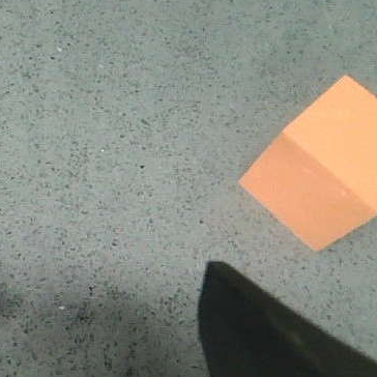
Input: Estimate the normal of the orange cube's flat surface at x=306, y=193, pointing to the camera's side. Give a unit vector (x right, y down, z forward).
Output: (-0.64, 0.57, -0.53)
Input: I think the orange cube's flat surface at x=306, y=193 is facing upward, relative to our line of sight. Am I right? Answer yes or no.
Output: no
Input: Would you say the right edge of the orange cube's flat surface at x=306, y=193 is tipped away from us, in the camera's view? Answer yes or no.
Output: no
